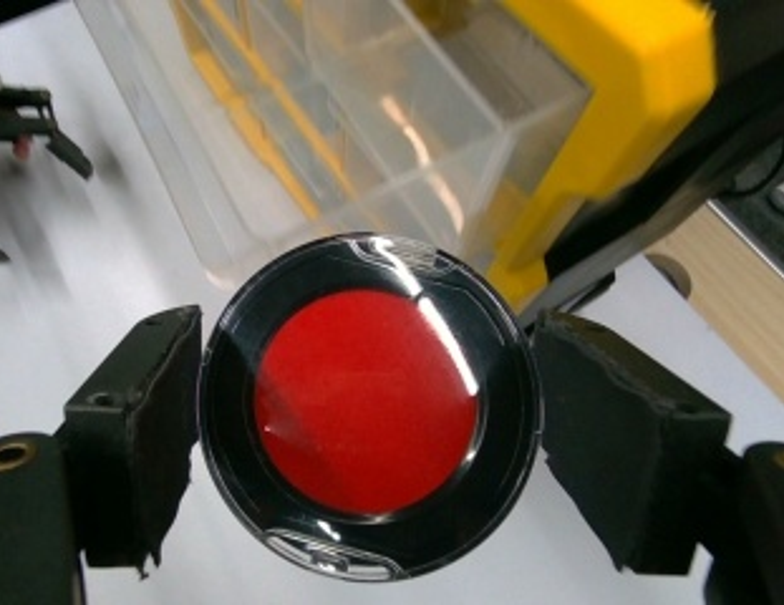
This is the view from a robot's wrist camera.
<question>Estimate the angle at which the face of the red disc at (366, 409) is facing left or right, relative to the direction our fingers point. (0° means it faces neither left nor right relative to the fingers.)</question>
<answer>Left by 2 degrees.</answer>
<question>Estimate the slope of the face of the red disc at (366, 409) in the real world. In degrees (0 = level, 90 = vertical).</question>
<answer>9 degrees.</answer>
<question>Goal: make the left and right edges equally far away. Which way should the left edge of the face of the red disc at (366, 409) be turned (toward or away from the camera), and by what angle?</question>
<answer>Turn it away from the camera by 4 degrees.</answer>
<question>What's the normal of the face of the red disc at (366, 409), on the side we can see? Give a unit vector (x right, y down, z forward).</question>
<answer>[0.12, -0.22, -0.97]</answer>
